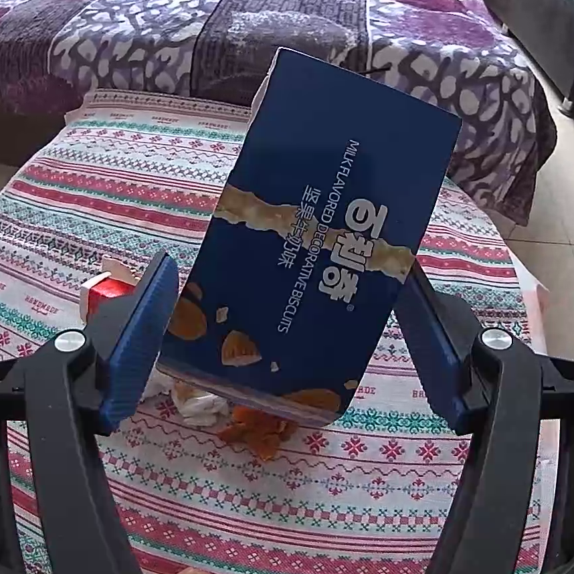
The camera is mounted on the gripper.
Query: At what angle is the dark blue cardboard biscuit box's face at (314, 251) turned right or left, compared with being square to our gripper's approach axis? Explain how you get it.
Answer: Normal (right, down, forward): (-0.03, 0.23, -0.97)
Fingers: (-0.02, -0.55, 0.84)
Result: 3 deg left
